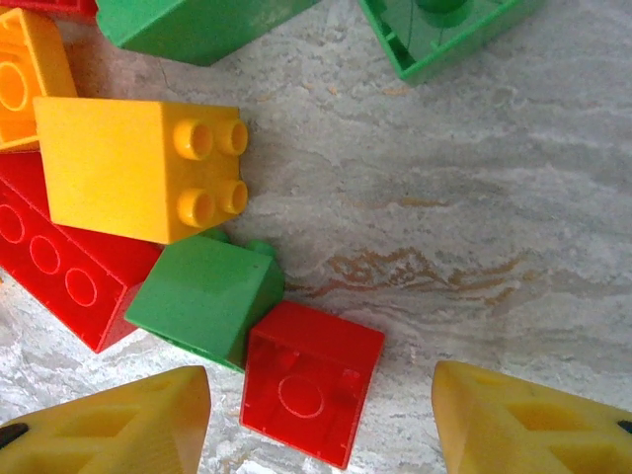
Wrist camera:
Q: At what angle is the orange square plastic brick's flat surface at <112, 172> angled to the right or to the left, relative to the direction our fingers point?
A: To the left by 19°.
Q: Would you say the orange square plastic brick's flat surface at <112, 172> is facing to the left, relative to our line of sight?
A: Yes.
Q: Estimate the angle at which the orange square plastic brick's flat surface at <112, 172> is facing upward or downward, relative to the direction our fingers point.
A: Upward by 10°.
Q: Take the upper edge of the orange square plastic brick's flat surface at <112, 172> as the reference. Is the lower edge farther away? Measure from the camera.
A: Yes.
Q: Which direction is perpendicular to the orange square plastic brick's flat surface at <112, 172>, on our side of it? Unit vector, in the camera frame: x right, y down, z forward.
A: x=-0.33, y=0.25, z=-0.91
